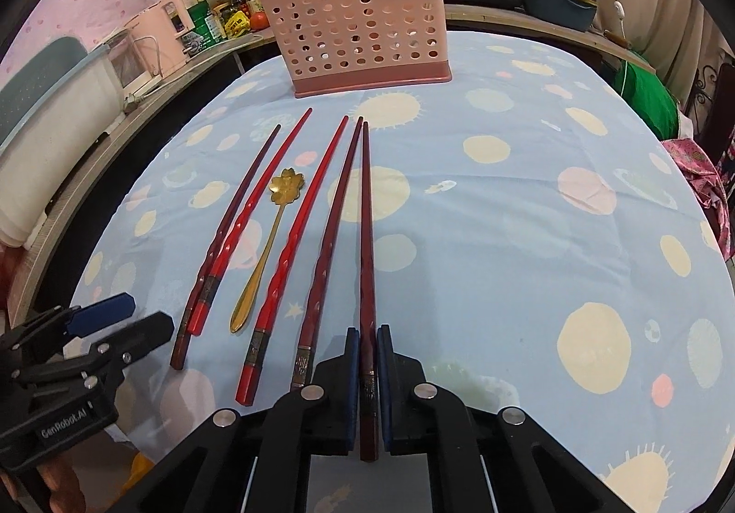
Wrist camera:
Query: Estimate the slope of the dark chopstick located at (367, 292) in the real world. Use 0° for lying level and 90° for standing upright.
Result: 1 degree
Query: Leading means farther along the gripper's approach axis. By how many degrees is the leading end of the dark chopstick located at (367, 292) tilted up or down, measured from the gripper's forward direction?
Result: Up by 43 degrees
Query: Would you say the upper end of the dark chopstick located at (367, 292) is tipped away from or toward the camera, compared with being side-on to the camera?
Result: Away from the camera
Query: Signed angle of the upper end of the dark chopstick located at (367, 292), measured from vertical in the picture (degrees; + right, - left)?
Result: -1
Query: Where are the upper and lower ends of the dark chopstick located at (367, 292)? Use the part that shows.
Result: (365, 121) and (370, 462)
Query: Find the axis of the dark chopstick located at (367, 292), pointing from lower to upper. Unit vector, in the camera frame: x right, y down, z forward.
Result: [-0.01, -0.82, 0.57]
